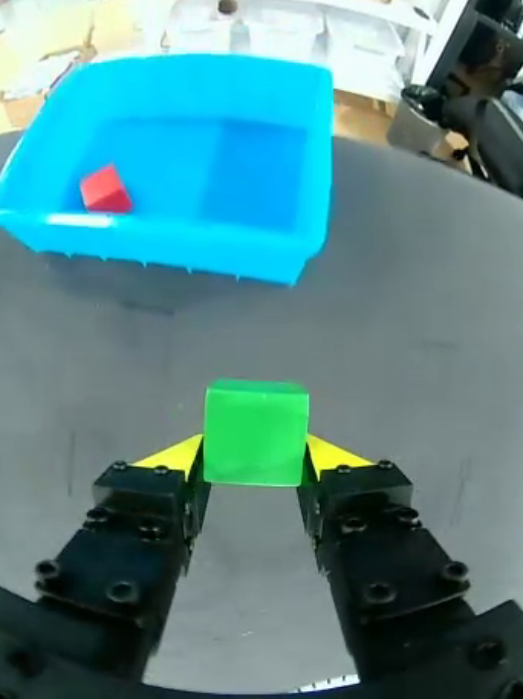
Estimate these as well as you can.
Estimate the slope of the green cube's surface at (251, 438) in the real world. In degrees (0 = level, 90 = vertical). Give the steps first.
Normal (right, down, forward): (0.06, -0.04, -1.00)
Up: (0.03, -0.13, -0.99)
Result: 5°
